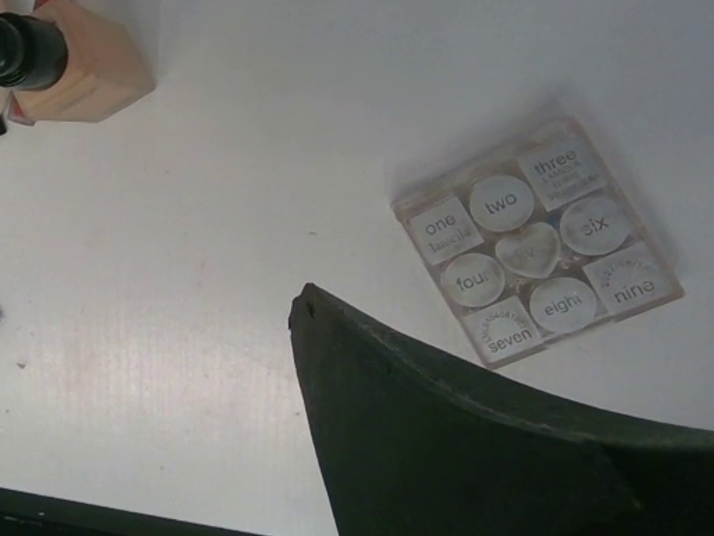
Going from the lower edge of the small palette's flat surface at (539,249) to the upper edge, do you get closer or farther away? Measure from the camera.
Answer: Closer
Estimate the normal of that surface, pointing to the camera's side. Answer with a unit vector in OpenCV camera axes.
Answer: (0.01, 0.19, -0.98)
